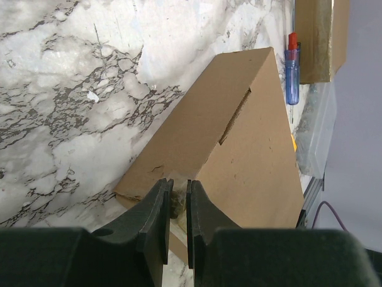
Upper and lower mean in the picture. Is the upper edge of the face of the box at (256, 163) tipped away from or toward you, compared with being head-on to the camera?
Toward me
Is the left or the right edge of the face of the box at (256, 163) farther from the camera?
The right edge
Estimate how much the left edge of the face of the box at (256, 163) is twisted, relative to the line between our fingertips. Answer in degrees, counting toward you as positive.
52
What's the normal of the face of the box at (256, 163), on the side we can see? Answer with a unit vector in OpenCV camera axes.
(0.79, 0.08, -0.61)
